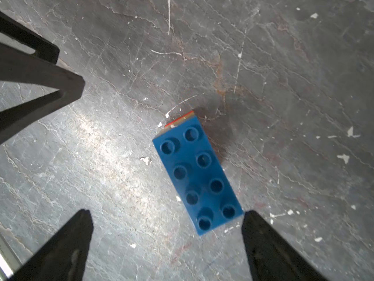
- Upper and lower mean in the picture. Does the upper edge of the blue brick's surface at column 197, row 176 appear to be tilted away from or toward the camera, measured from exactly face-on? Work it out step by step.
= Normal (right, down, forward): x=0.07, y=0.15, z=-0.99
Result: Toward
